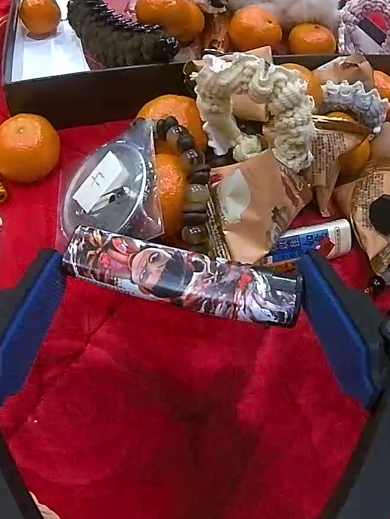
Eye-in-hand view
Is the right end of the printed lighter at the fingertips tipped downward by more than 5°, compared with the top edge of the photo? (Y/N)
Y
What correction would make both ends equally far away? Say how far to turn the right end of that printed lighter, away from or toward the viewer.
turn it away from the viewer by 5°
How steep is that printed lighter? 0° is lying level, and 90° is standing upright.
5°
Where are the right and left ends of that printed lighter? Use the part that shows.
x=301, y=305 and x=66, y=245
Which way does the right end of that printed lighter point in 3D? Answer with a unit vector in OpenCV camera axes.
[0.97, 0.25, -0.06]
